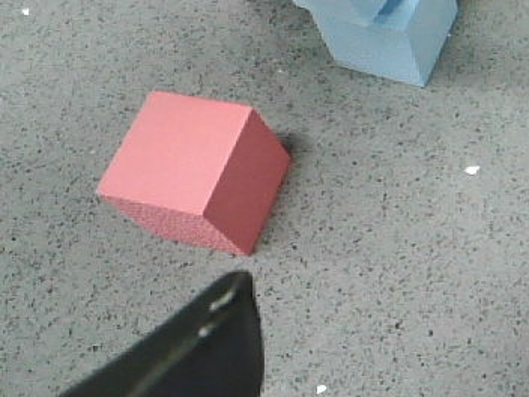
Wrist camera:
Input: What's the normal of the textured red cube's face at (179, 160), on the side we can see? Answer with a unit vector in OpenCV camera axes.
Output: x=-0.35, y=-0.40, z=-0.85
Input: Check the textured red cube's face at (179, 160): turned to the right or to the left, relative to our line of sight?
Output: Left
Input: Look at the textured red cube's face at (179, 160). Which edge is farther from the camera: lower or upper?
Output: Upper
